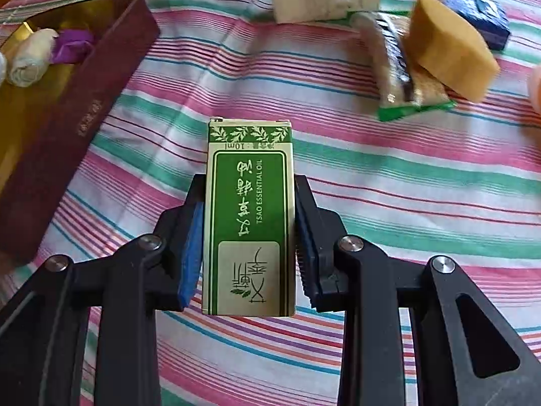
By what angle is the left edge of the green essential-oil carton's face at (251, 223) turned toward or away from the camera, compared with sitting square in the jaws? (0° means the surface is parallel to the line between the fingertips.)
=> 3° away
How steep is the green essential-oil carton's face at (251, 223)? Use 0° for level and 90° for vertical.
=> 15°
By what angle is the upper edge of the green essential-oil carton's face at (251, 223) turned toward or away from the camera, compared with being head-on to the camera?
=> 5° away
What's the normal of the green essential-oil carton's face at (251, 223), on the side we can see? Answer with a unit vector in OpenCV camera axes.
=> [0.03, -0.15, -0.99]
